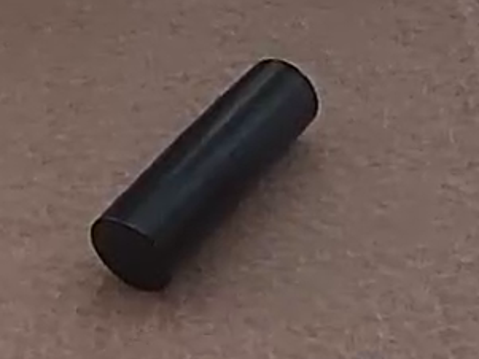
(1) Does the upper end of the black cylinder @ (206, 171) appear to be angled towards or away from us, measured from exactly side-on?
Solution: away
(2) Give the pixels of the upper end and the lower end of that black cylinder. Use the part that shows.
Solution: (303, 73) and (112, 272)
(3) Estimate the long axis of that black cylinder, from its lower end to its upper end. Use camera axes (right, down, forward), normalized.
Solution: [0.56, -0.61, 0.56]
